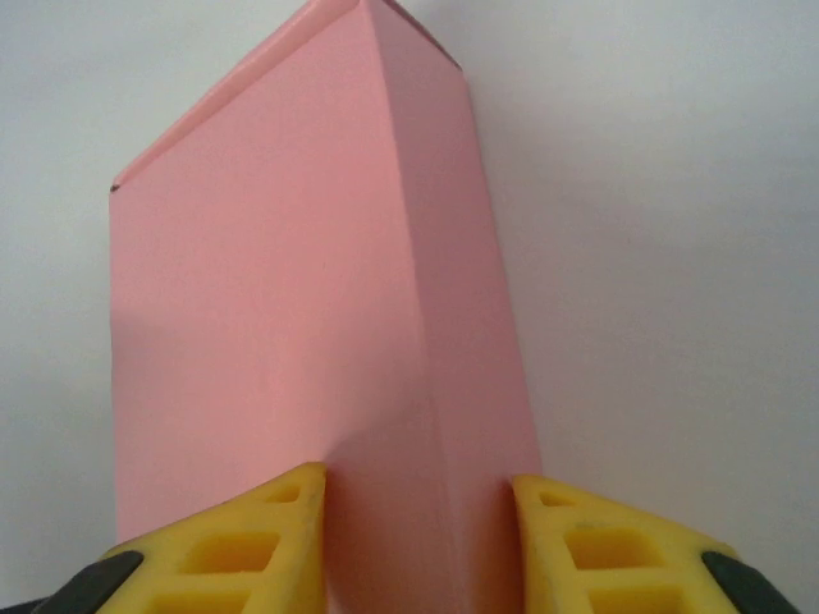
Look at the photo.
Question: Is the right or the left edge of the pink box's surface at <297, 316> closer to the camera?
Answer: the right edge

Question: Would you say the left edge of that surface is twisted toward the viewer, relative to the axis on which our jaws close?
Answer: no

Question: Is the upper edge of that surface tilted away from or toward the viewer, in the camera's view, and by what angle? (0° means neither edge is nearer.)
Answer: away from the viewer by 6 deg

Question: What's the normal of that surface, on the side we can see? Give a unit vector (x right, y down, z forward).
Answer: (-0.58, -0.08, -0.81)

